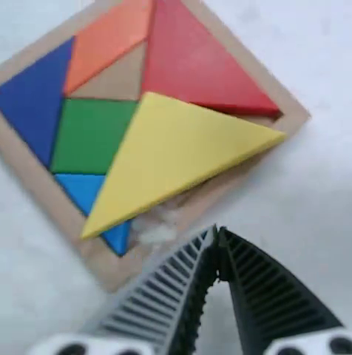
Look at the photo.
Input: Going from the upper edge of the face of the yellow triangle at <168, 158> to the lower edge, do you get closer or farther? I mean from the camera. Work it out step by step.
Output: Normal (right, down, forward): [-0.16, -0.25, -0.95]
Result: closer
